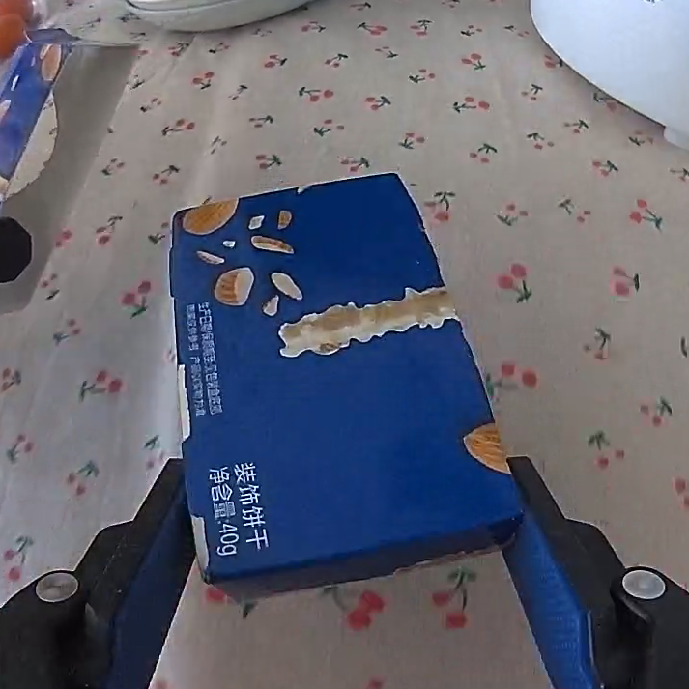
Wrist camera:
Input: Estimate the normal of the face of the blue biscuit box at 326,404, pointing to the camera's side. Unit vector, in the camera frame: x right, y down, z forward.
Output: (-0.04, -0.55, -0.83)
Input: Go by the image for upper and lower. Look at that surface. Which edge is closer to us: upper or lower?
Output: lower
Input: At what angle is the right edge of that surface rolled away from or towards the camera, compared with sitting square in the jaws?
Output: 2 degrees towards
